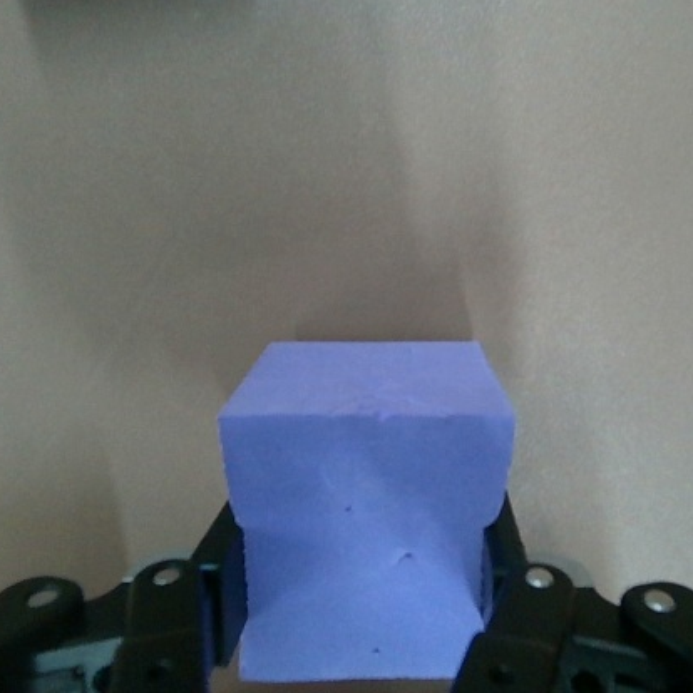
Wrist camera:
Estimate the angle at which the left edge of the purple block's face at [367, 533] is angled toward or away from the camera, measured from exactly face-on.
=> 1° away
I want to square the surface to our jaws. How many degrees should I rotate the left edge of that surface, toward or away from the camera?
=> turn it 2° away from the camera
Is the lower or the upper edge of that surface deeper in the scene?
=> lower
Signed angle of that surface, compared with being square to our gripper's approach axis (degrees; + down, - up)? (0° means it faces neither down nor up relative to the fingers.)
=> 6
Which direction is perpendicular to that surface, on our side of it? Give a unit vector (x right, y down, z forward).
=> x=-0.05, y=0.26, z=-0.96
